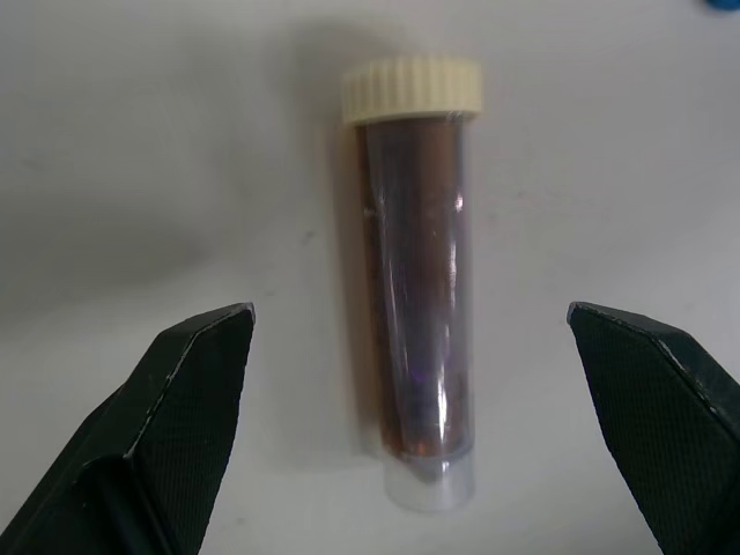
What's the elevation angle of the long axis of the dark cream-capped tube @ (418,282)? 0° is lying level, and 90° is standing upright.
0°.
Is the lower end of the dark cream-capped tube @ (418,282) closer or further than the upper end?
Further.
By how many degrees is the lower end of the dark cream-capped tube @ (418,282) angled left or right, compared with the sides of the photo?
3° right.
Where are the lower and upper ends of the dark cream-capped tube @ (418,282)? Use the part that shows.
(431,510) and (404,57)
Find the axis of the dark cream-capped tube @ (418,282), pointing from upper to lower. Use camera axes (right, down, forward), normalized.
x=0.08, y=0.97, z=0.23
